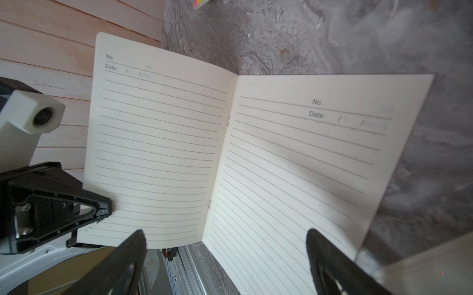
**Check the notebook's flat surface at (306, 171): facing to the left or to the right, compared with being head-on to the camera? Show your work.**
Normal (right, down, forward): (-0.75, 0.01, -0.66)
Result: to the left

